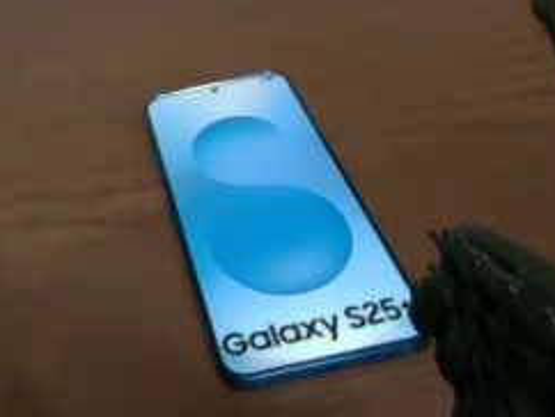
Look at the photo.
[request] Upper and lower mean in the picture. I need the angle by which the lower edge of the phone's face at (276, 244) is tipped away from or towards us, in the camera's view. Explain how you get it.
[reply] Normal (right, down, forward): x=-0.02, y=-0.68, z=-0.73
Result: Towards us by 40 deg.
